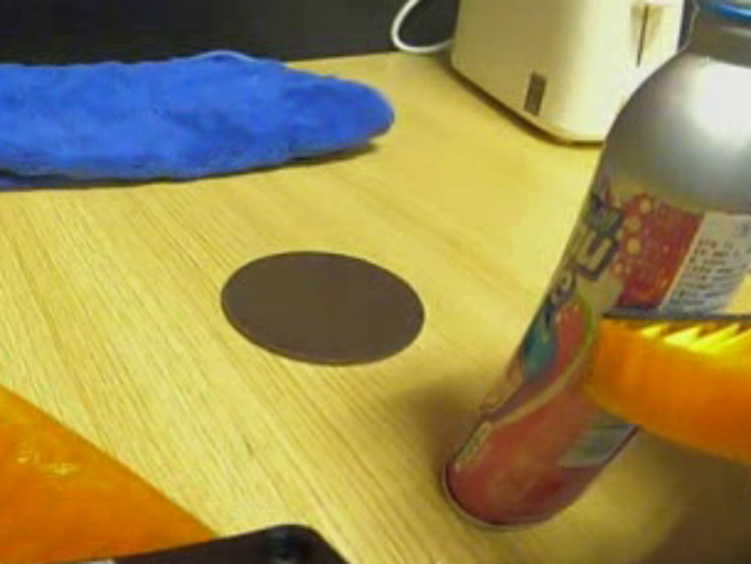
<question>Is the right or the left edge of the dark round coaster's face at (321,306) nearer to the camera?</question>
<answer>Left</answer>
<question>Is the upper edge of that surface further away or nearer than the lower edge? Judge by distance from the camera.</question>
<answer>Further away</answer>
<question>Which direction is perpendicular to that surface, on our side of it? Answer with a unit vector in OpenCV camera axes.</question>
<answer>[0.22, -0.81, -0.54]</answer>
